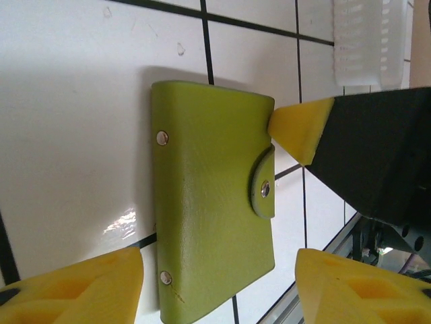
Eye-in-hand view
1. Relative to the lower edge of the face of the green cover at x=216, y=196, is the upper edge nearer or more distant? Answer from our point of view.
Nearer.
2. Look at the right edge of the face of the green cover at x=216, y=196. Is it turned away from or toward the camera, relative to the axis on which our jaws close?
Away.
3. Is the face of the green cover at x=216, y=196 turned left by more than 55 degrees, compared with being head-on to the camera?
No.
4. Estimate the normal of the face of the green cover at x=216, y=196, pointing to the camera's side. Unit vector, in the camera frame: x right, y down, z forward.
x=0.71, y=0.09, z=-0.70
